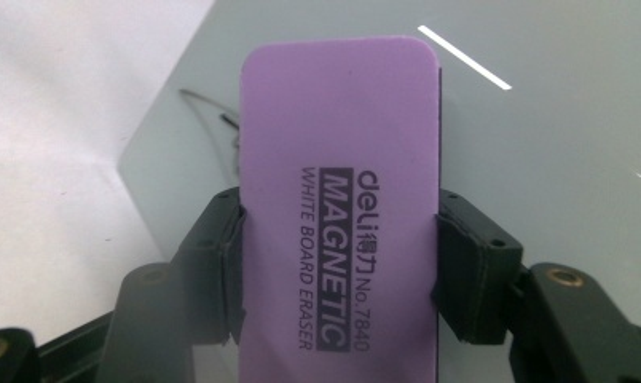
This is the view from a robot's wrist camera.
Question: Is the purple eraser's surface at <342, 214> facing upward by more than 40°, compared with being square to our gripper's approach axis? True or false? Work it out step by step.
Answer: Normal (right, down, forward): x=-0.06, y=-0.03, z=-1.00
Fingers: x=-0.05, y=-0.31, z=0.95
Result: false

